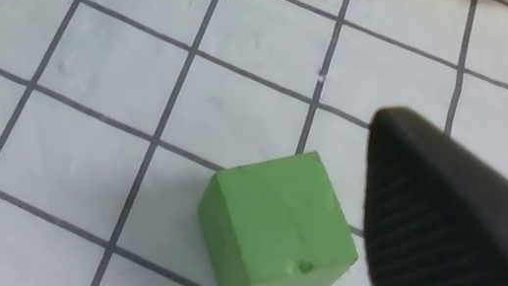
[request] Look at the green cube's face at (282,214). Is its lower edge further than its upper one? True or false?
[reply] False.
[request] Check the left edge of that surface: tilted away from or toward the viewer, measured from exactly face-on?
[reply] Toward.
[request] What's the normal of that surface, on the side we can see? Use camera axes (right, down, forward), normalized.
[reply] x=0.23, y=-0.40, z=-0.89
